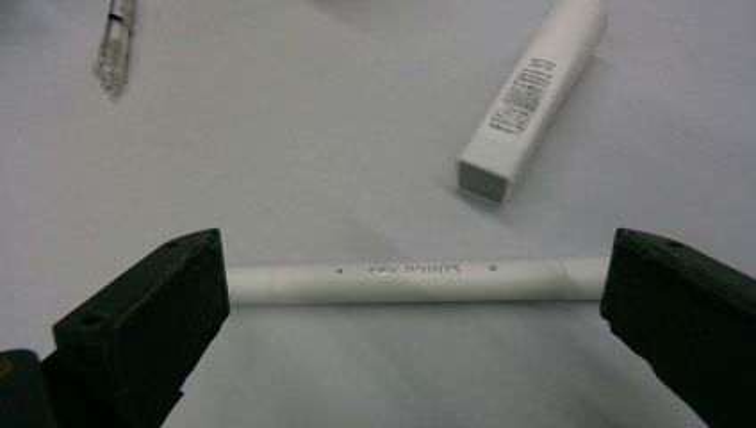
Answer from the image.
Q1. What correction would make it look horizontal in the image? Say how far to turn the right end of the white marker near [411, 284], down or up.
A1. turn it 2 degrees down

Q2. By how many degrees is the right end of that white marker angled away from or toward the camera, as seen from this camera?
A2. 7 degrees toward the camera

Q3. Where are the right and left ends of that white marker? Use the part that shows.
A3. [609, 277] and [226, 289]

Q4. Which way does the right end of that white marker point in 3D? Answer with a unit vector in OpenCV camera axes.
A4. [0.98, -0.06, -0.17]

